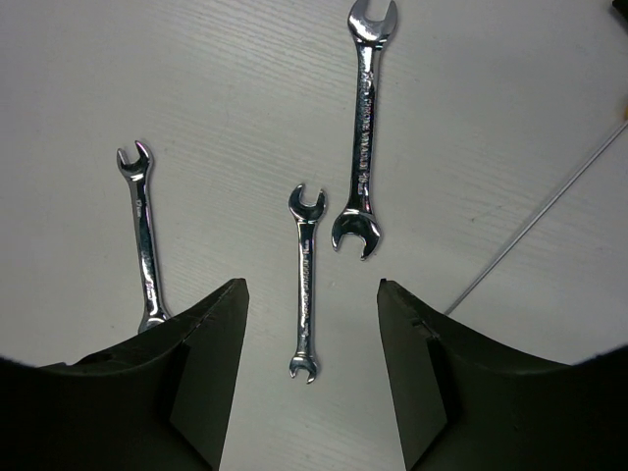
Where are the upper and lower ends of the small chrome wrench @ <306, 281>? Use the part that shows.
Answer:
<307, 185> and <304, 383>
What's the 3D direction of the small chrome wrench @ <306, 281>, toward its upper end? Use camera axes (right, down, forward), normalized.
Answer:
(0.02, -0.99, -0.15)
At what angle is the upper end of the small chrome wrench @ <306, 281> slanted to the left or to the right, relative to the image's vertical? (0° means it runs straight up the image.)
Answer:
1° to the right.
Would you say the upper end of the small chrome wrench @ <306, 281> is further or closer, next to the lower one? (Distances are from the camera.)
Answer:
Closer.
